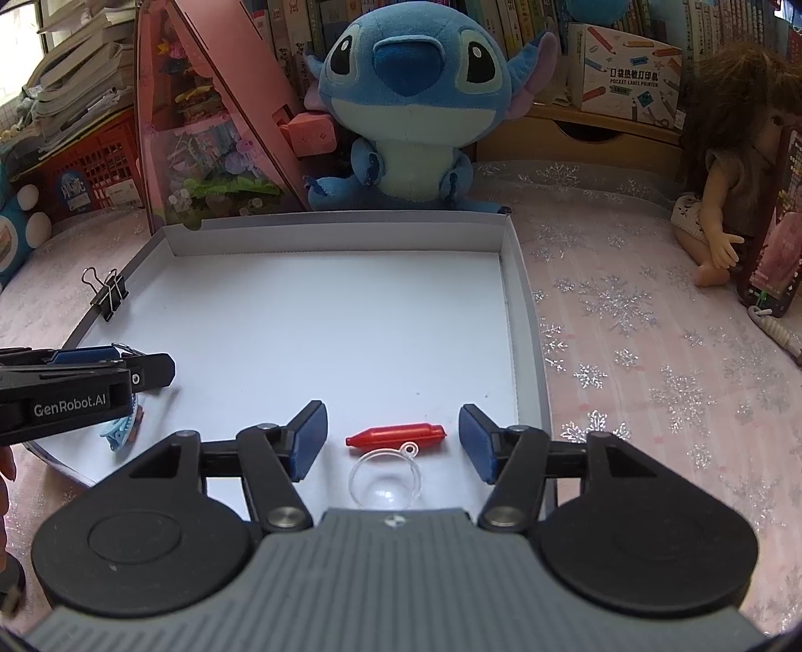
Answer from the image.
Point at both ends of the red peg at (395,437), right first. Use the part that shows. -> (445,430) and (345,442)
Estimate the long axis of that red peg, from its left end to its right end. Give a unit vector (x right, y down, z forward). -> [0.99, -0.12, 0.01]
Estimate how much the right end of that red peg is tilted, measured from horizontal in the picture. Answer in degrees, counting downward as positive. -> -6
